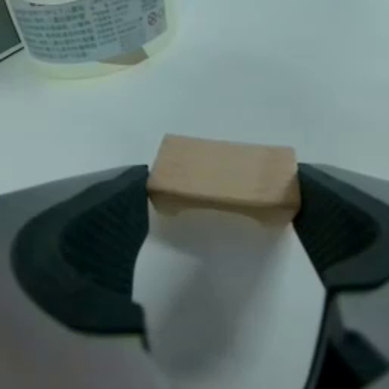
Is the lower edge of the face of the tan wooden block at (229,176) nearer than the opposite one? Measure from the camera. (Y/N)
Y
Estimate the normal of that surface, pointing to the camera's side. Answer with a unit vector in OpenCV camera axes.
x=-0.06, y=-0.36, z=-0.93
